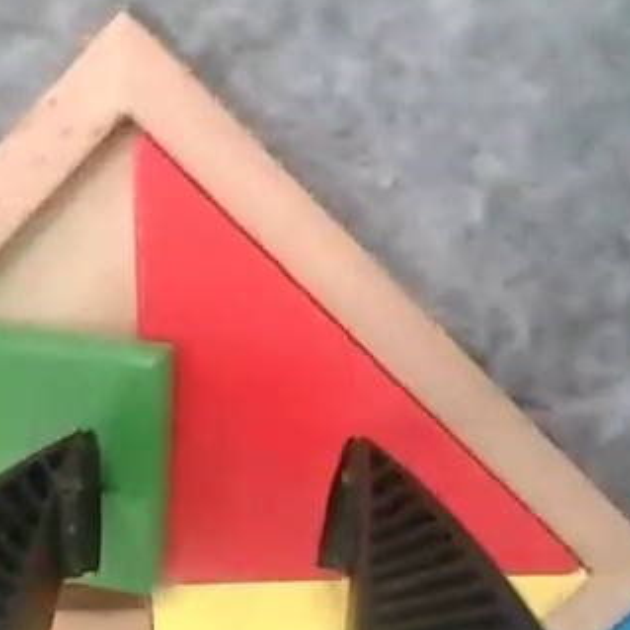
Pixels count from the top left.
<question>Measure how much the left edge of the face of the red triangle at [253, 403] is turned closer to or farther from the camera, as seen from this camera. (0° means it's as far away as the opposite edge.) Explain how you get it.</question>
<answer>Normal (right, down, forward): x=0.19, y=0.21, z=-0.96
Result: 8 degrees closer to the camera</answer>
